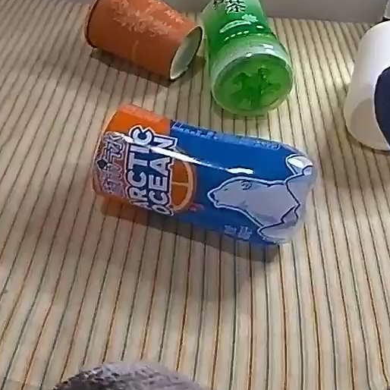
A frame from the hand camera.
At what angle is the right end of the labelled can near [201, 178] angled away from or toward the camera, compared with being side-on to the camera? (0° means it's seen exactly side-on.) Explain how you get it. Ends: right [307, 204]; left [97, 144]
Axis, left to right (right, down, forward): [0.94, 0.30, -0.13]
Result: 8 degrees toward the camera
